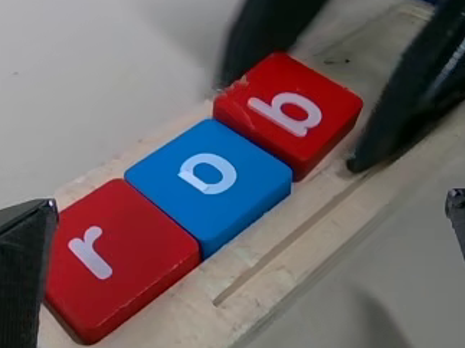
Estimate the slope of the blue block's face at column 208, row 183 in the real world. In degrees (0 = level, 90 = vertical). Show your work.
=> Normal (right, down, forward): (0.00, -0.70, -0.72)
Up: (-0.01, -0.70, -0.72)
Result: 1 deg
